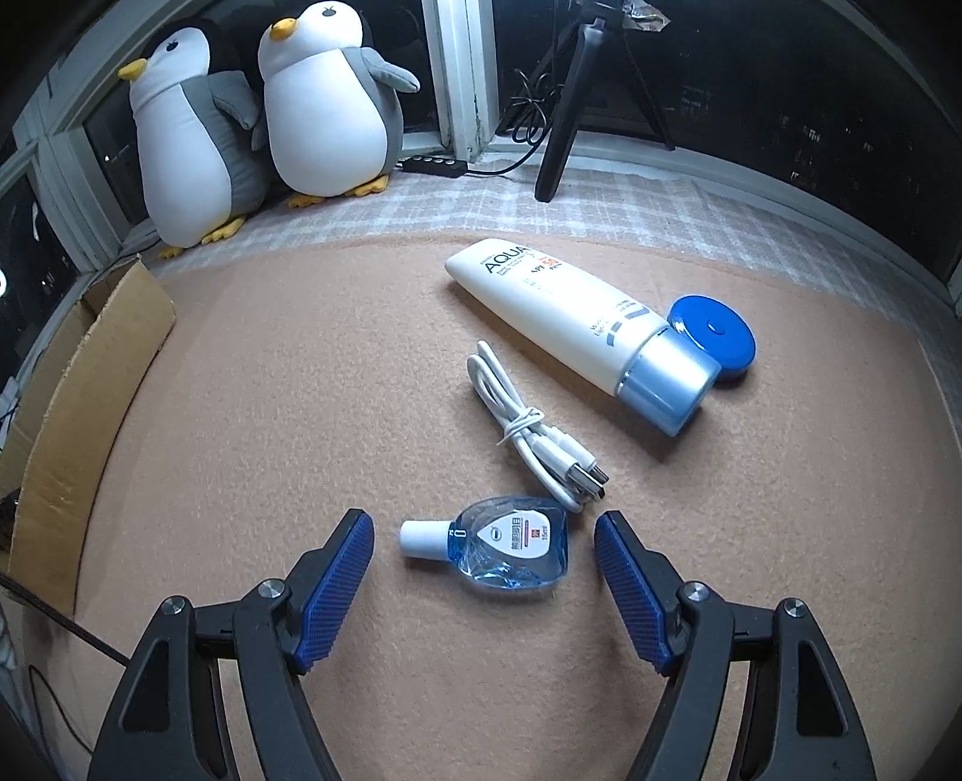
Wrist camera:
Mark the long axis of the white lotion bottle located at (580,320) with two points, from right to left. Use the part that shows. (697,406) and (454,245)
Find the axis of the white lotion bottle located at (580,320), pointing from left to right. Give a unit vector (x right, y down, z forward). x=0.63, y=0.58, z=-0.52
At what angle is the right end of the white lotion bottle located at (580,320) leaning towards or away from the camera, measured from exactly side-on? towards the camera by 30 degrees
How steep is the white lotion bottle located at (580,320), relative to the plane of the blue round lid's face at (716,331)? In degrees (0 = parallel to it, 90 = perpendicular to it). 4 degrees
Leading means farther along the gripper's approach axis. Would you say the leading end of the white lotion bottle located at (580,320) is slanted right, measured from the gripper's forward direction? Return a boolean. false
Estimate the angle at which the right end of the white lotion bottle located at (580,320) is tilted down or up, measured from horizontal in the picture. down by 33 degrees
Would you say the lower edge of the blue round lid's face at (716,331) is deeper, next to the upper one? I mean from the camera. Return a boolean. false
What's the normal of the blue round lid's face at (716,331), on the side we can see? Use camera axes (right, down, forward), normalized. x=-0.06, y=-0.57, z=-0.82
